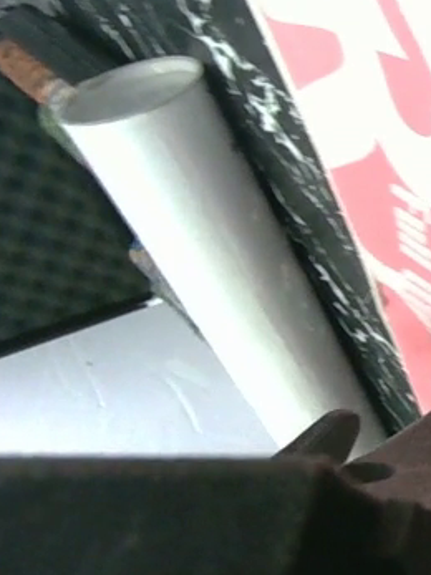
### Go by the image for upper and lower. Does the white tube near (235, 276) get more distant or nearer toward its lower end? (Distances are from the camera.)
More distant.

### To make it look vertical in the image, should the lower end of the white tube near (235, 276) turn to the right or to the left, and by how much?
Turn it left by 31 degrees.

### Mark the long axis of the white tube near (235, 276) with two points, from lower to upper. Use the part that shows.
(347, 461) and (111, 71)

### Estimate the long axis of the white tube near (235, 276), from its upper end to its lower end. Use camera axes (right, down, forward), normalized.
(0.42, 0.71, 0.56)

